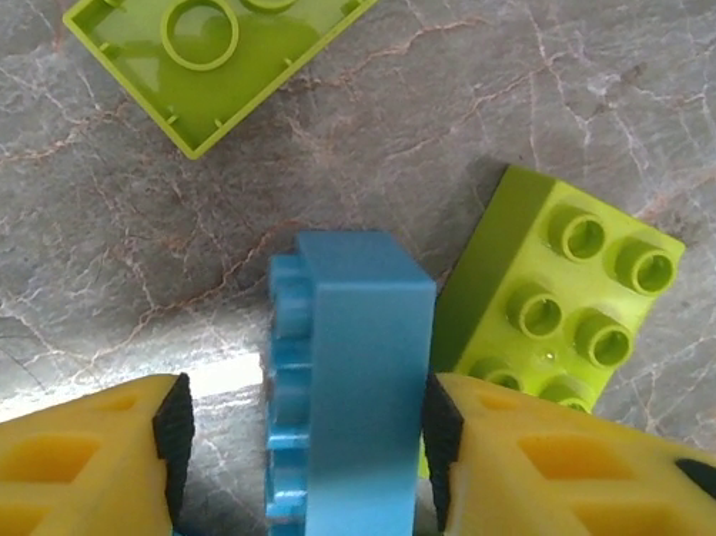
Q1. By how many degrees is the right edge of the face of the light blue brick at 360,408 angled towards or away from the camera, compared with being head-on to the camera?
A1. 14° away.

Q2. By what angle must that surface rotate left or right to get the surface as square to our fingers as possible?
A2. Turn it 7° left.

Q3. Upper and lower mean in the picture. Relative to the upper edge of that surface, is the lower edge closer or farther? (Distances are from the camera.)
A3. Farther.

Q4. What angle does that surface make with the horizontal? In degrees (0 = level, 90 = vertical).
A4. 1°.

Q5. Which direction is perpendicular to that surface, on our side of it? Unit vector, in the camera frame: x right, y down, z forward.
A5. x=0.20, y=0.31, z=-0.93

